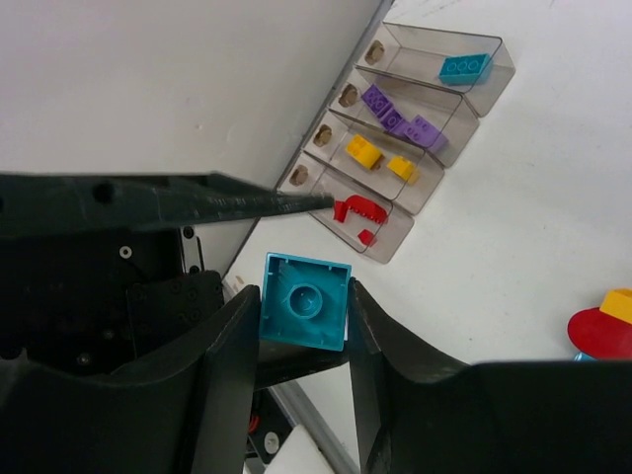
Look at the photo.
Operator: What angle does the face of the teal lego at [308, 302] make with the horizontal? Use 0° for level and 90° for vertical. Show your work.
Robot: Normal (right, down, forward): x=-0.02, y=-0.18, z=-0.98
Up: x=-0.65, y=-0.30, z=-0.70
Result: 41°.
